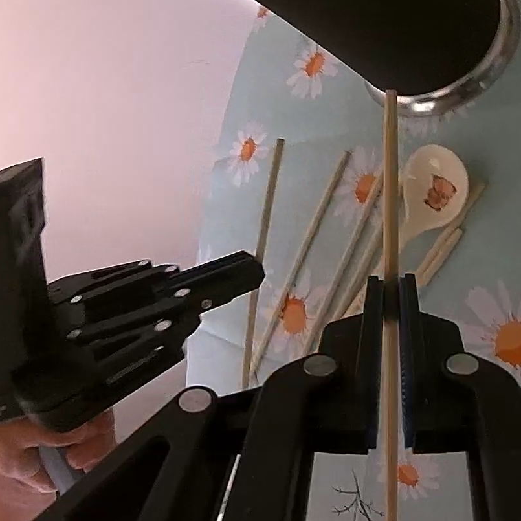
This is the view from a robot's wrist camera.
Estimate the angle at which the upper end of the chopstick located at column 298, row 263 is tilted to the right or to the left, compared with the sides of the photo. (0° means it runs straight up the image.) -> 23 deg to the right.
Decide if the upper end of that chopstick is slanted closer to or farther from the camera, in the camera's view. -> Closer to the camera.
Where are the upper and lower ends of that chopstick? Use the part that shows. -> column 348, row 150 and column 251, row 377
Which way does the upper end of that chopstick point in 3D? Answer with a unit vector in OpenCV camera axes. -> [0.37, -0.88, -0.30]
